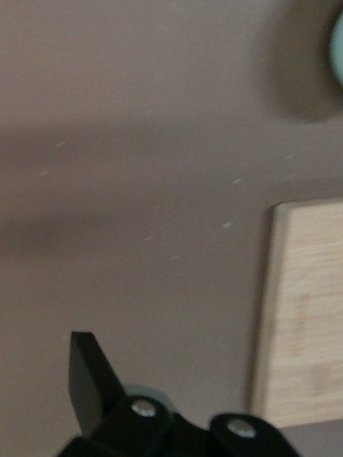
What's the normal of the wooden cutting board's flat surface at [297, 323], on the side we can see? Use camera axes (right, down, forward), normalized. x=0.50, y=0.33, z=-0.80
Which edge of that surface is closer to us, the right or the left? left
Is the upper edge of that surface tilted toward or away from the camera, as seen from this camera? toward
